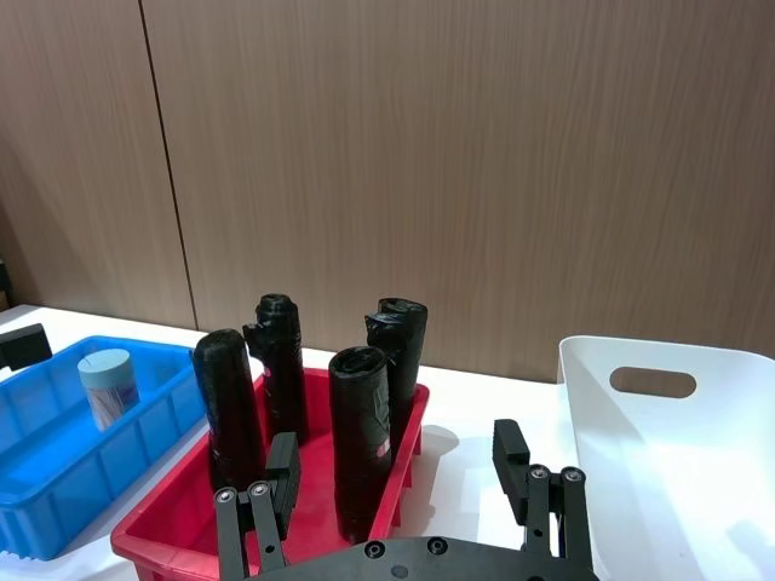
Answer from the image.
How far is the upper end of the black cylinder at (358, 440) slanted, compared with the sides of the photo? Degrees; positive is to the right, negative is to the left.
0
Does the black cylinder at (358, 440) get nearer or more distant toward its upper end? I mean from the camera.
nearer
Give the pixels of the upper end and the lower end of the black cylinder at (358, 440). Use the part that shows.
(359, 347) and (358, 542)
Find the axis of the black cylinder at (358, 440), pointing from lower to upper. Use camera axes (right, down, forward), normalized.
(0.03, -0.93, -0.37)
